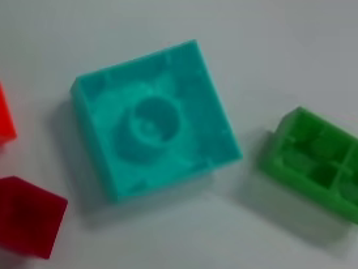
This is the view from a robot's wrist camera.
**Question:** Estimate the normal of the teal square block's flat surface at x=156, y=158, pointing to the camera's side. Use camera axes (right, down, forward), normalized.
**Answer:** (0.24, -0.21, -0.95)

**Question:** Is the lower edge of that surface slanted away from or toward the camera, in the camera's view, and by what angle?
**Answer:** 11° toward

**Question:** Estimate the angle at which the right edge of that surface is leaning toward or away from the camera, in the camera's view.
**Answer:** 13° away

